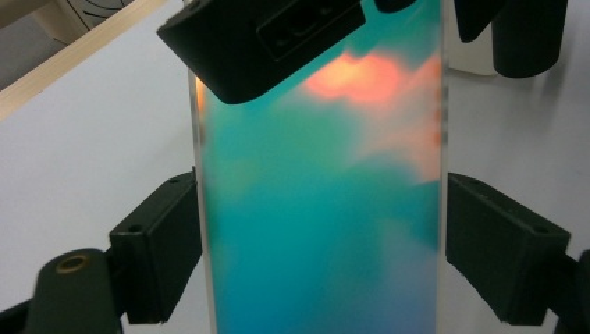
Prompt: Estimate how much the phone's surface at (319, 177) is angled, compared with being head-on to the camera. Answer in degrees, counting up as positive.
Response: -10

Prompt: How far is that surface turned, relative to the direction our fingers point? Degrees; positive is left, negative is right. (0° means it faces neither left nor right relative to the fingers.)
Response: -1

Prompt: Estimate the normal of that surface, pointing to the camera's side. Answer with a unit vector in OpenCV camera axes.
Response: [0.02, 0.14, -0.99]

